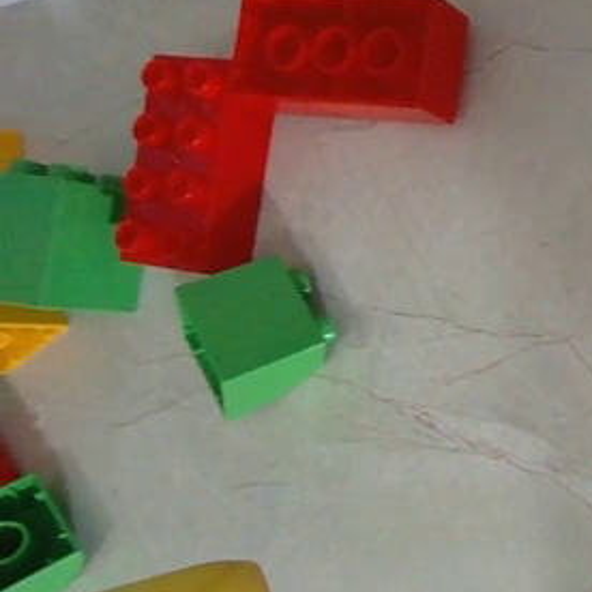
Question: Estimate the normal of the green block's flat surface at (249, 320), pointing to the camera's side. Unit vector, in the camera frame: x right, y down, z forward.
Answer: [0.00, -0.45, -0.89]

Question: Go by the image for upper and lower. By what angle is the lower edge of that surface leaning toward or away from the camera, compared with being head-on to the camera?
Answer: toward the camera by 25°

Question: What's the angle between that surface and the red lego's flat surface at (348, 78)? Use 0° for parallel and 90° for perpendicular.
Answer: 46°

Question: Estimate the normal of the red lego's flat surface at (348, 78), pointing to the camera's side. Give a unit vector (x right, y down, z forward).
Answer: [-0.65, -0.05, -0.76]

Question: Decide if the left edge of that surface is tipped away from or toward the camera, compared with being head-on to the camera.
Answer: away from the camera

